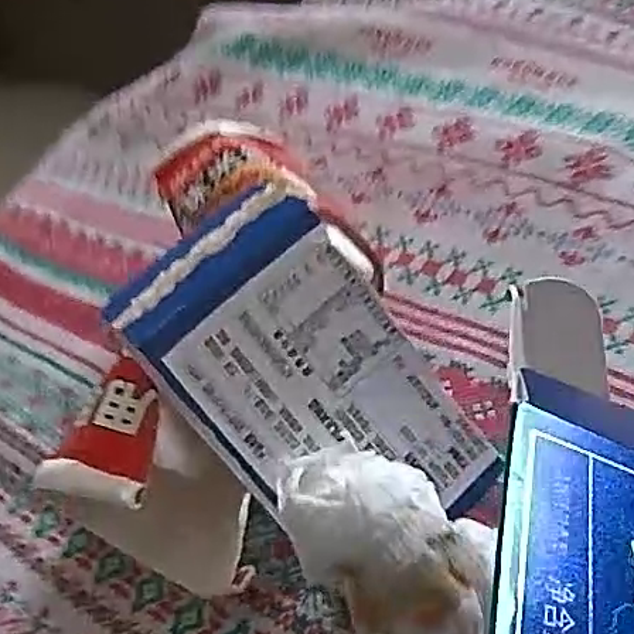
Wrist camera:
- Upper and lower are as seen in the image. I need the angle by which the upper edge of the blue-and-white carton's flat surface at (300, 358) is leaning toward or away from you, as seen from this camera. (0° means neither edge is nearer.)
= away by 6 deg
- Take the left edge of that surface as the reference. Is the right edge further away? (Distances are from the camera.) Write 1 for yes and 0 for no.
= 1
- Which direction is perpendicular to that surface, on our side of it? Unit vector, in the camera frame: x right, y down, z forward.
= x=0.27, y=-0.14, z=-0.95
